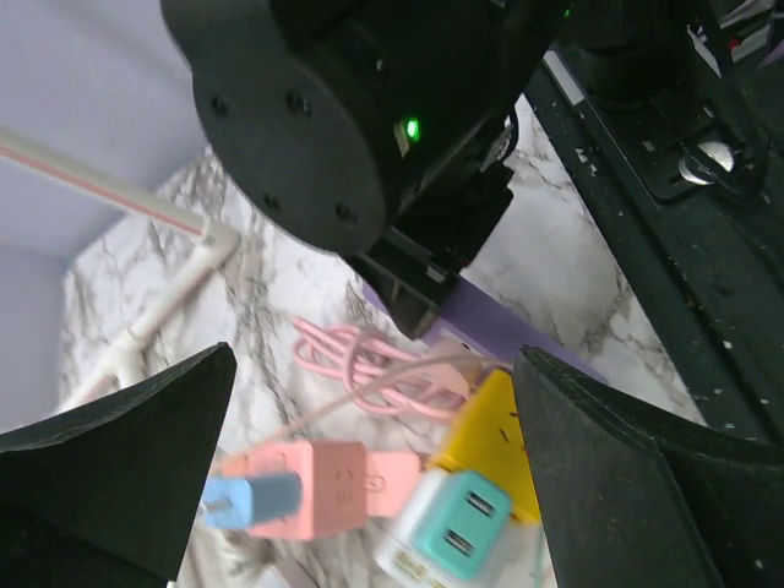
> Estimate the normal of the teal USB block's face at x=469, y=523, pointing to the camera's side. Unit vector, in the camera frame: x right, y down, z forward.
(0.03, -0.43, -0.90)
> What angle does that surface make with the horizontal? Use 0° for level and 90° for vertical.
34°
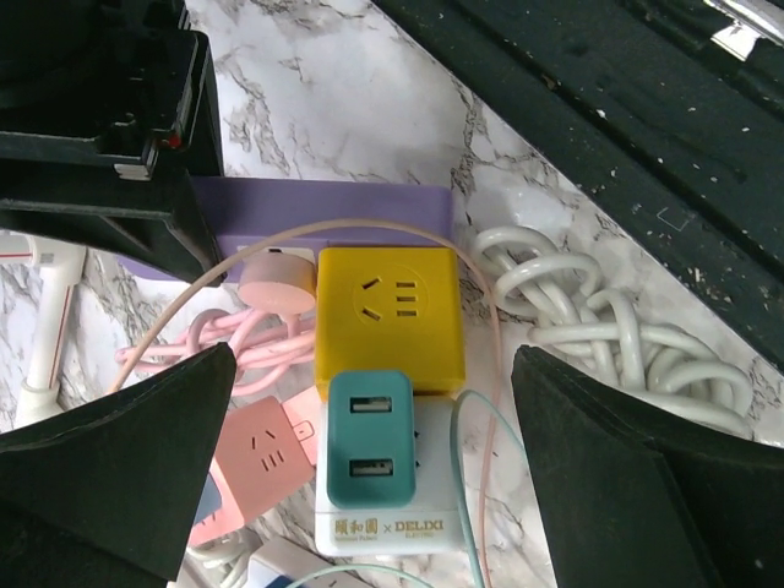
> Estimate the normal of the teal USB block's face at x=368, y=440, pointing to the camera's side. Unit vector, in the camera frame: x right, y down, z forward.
(0.02, -0.33, -0.94)
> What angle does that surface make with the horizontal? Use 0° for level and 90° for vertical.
40°
